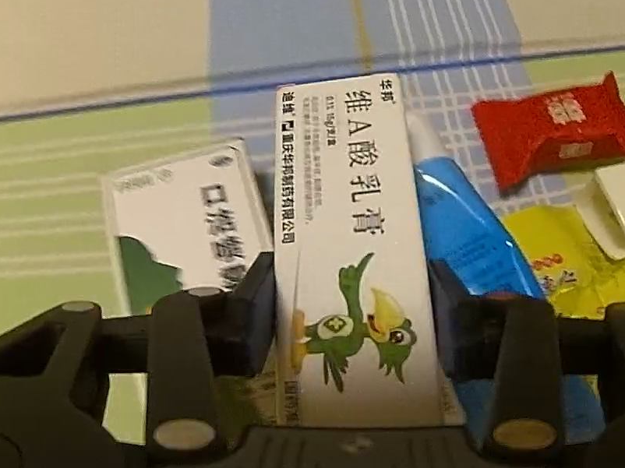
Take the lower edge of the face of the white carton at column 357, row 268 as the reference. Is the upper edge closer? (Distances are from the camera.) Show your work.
Normal (right, down, forward): x=-0.16, y=-0.45, z=-0.88
Result: No.
